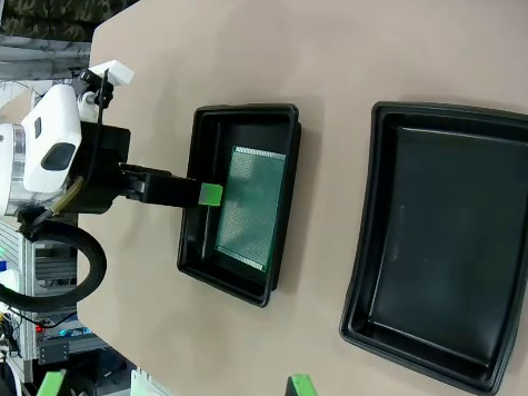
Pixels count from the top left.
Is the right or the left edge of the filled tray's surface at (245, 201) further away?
Left

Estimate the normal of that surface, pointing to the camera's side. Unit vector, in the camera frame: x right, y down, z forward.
x=-0.64, y=-0.05, z=-0.77

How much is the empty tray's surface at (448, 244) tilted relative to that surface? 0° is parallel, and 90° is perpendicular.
1 degree

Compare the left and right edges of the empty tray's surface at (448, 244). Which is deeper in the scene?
Left

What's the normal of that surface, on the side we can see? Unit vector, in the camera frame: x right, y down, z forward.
x=-0.63, y=-0.06, z=-0.77

